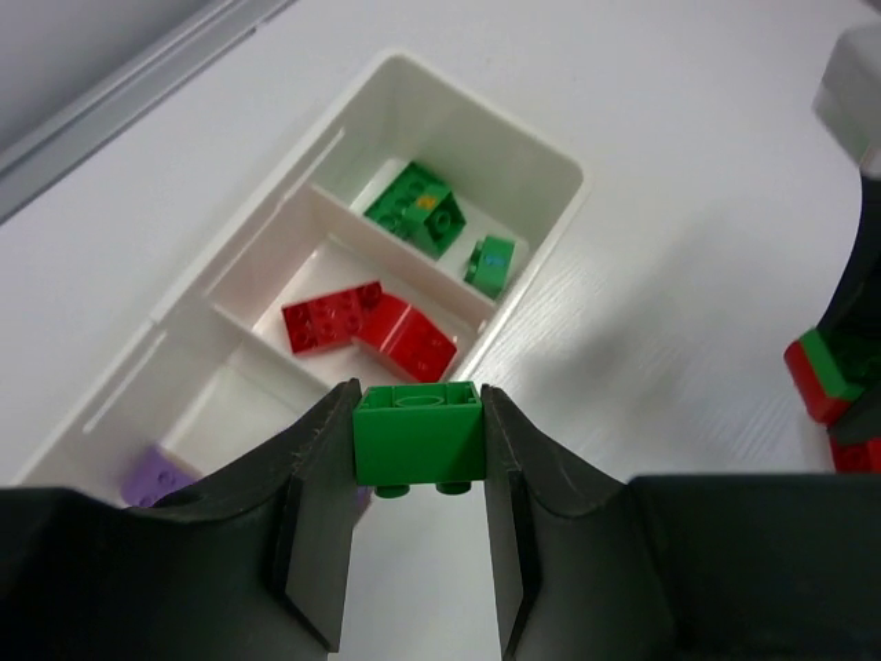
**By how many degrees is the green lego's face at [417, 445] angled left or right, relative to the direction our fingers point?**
Right by 2 degrees.

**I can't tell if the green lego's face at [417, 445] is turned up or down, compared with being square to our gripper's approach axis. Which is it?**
Up.

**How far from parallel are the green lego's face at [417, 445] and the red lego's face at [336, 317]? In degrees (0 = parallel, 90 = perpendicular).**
16 degrees.

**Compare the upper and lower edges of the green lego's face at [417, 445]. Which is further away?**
Lower.

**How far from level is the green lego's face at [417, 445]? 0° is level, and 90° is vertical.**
20 degrees.

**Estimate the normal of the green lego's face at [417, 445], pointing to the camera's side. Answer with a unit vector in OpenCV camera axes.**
x=0.01, y=0.10, z=-0.99

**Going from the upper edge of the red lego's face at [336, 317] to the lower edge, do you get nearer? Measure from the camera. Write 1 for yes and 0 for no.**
1

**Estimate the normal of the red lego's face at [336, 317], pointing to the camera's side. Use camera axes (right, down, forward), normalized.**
x=0.04, y=-0.17, z=-0.98

